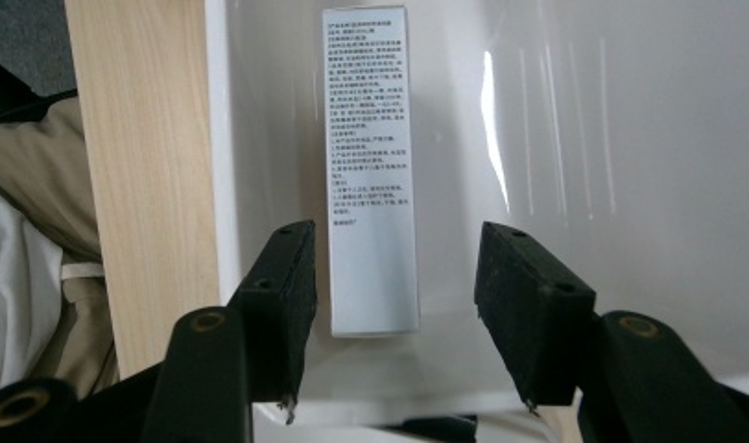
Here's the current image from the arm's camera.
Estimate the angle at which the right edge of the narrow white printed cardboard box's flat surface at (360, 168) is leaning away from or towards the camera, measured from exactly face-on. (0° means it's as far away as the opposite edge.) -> 3° towards
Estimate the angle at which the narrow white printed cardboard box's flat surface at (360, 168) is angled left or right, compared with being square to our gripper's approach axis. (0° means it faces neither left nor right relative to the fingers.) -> 4° left
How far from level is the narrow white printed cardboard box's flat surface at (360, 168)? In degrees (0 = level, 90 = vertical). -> 1°
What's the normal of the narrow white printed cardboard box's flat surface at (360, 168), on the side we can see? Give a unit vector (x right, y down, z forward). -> [-0.02, -0.05, -1.00]
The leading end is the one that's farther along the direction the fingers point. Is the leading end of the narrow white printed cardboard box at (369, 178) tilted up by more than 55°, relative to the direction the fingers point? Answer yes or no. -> Yes
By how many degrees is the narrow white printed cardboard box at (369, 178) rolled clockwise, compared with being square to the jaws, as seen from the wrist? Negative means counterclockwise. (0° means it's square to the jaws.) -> -3
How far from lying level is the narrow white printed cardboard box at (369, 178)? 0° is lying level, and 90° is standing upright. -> 1°
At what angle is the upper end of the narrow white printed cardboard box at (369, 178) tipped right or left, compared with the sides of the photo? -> 3° left
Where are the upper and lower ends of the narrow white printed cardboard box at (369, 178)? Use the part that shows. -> (361, 8) and (377, 335)
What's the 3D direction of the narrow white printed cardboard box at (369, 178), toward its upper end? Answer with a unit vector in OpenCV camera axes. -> [-0.05, -1.00, 0.05]
